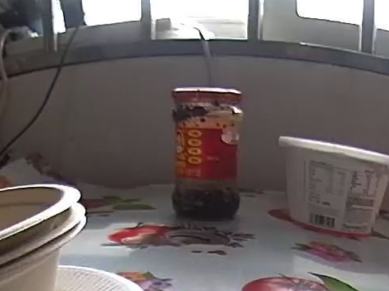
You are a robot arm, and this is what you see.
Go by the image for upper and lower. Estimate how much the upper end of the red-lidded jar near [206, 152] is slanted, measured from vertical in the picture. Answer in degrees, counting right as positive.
0
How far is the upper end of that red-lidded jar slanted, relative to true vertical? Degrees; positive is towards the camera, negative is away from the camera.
0
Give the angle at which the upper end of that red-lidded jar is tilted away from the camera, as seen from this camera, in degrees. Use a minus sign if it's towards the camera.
-6
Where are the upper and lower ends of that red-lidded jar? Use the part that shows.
[206, 87] and [205, 218]
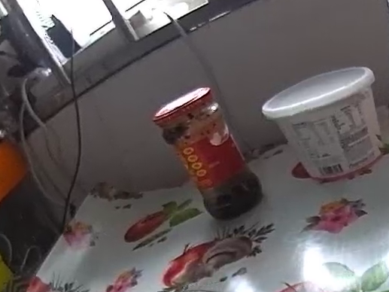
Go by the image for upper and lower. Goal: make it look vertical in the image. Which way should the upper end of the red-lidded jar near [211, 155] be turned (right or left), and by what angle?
Turn it 29° right
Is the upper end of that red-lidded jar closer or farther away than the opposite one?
Closer
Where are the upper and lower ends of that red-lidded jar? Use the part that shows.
[179, 97] and [243, 213]
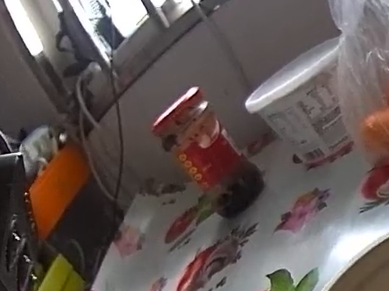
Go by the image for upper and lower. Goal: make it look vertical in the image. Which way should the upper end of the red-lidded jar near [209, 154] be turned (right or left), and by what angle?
Turn it 35° right
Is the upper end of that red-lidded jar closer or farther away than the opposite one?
Closer
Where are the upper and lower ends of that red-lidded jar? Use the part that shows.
[174, 101] and [248, 206]
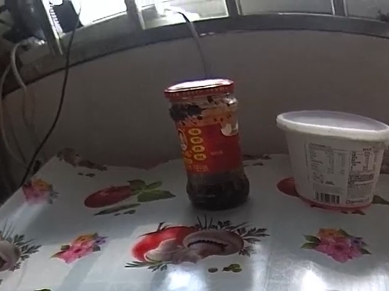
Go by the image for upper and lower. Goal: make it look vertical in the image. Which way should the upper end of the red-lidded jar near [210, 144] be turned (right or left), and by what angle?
Turn it 8° right
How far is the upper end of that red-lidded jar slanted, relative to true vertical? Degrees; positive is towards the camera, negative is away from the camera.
0
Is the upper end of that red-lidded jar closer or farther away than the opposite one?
Closer
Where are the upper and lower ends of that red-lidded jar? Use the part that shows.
[199, 80] and [219, 210]
